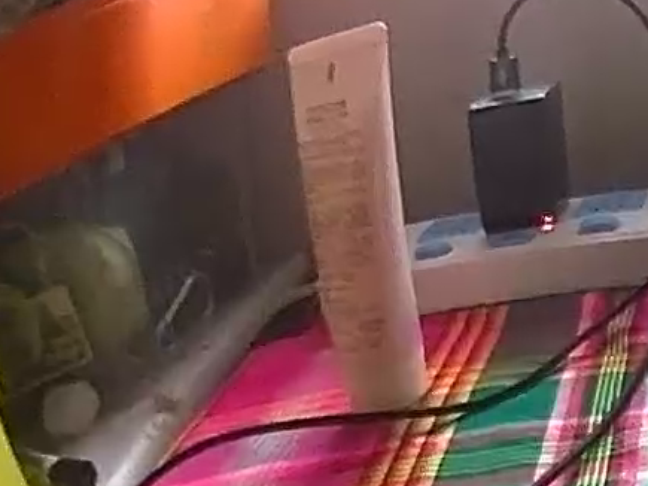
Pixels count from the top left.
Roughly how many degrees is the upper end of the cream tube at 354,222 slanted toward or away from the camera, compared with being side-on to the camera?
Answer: 9° toward the camera.
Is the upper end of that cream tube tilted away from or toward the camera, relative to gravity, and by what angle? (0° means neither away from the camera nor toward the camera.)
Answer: 5° away from the camera.
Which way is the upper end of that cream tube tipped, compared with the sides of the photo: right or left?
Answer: Left.
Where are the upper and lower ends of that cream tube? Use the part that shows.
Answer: 335,32 and 390,412
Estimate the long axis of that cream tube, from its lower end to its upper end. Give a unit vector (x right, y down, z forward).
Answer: [-0.24, -0.96, -0.16]
